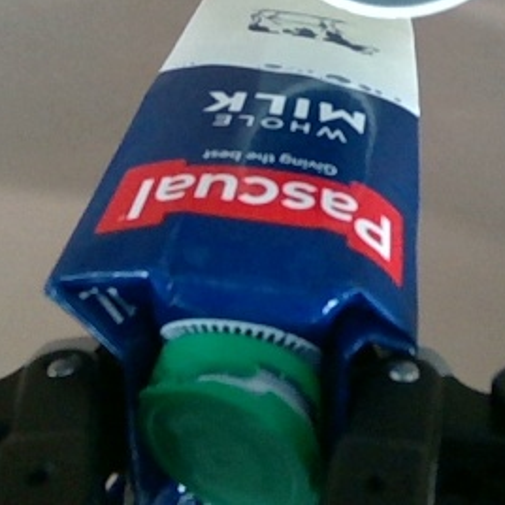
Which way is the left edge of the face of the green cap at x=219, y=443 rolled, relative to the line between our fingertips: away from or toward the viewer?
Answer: away from the viewer
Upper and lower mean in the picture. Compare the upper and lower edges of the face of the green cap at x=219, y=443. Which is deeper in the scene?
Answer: the lower edge
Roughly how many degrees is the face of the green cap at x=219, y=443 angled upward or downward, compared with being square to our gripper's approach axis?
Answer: 18° downward
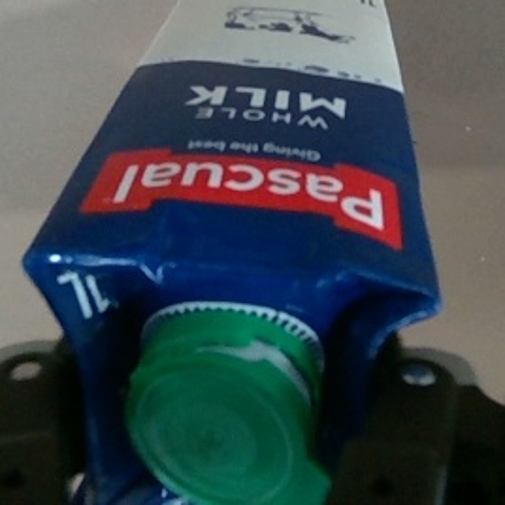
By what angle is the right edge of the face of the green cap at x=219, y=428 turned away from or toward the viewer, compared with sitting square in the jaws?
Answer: 8° toward the viewer
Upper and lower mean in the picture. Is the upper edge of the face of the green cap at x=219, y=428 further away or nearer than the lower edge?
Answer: nearer
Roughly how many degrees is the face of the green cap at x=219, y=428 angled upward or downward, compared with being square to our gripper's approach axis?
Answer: 12° downward
